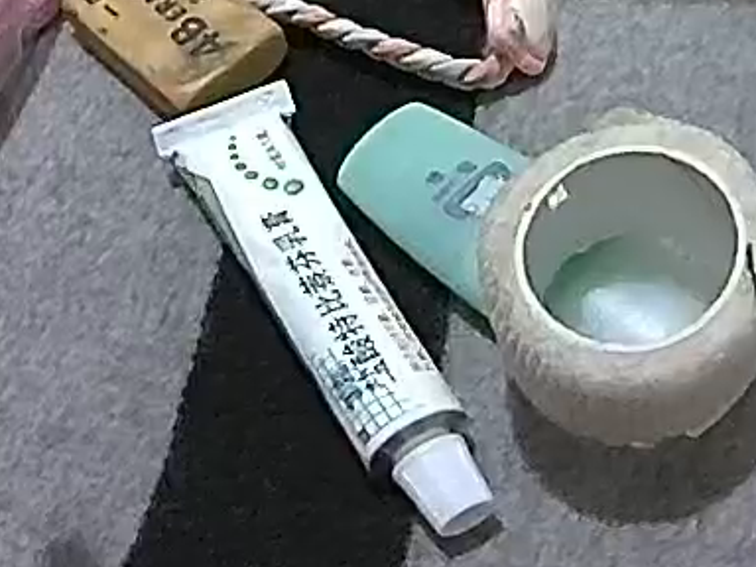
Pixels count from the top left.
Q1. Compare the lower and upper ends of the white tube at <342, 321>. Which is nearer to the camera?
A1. the lower end

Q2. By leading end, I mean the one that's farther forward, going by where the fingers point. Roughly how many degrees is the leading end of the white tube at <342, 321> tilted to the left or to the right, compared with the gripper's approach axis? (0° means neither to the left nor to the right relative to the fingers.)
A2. 27 degrees to the left

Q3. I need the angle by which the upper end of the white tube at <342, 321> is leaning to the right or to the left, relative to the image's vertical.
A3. 32 degrees to the left

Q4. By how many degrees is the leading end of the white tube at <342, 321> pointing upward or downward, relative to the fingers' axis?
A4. 13 degrees upward

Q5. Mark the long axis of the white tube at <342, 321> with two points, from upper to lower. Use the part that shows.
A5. <208, 99> and <482, 536>

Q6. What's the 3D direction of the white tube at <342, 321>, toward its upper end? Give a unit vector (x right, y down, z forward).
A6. (-0.46, -0.72, 0.51)

